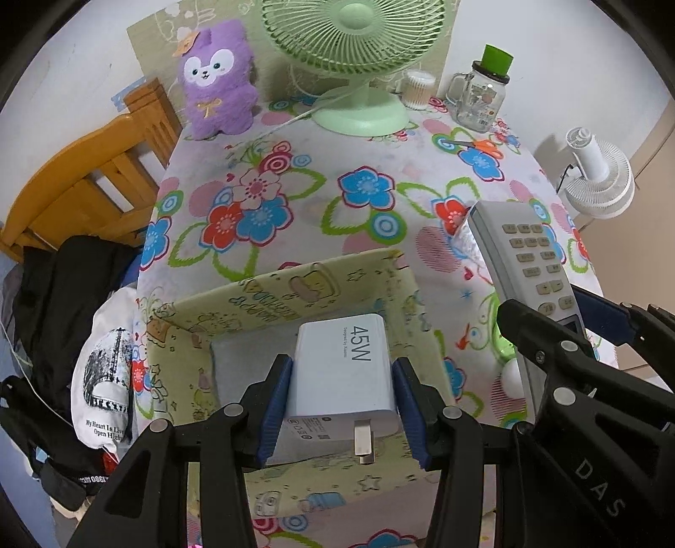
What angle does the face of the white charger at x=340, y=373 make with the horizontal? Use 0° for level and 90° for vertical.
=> 32 degrees.
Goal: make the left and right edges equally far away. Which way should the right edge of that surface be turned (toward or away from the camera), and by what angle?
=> Turn it away from the camera by 11 degrees.
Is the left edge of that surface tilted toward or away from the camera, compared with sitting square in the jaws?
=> Away.
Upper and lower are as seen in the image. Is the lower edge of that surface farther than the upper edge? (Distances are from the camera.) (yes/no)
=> No.
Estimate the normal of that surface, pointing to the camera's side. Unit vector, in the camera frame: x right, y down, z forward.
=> [-0.16, -0.80, -0.58]
